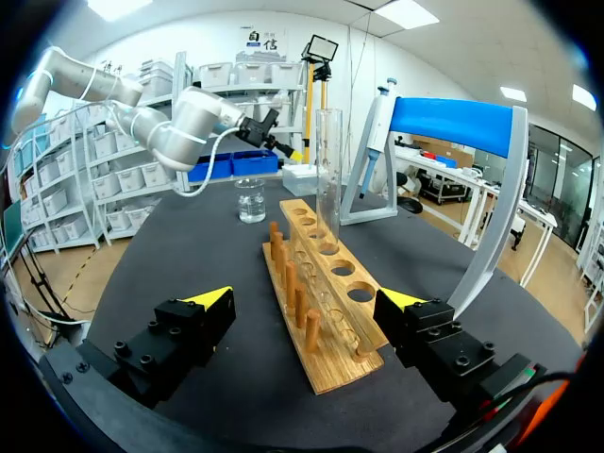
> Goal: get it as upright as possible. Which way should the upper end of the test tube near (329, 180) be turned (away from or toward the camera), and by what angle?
turn it 1 degree away from the camera
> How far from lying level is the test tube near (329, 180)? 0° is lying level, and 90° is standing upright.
87 degrees
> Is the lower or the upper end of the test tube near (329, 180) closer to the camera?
the upper end
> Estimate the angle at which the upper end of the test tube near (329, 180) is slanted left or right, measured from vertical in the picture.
0 degrees
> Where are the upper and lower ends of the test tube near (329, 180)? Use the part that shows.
(328, 108) and (327, 253)
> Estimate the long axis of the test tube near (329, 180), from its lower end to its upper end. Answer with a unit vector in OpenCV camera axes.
(-0.04, -0.87, -0.49)
